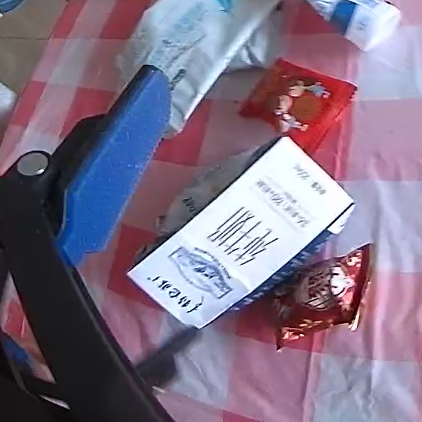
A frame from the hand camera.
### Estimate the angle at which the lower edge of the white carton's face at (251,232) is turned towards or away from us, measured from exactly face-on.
away by 19 degrees

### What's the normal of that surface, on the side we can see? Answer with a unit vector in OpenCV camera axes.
[-0.14, 0.28, -0.95]

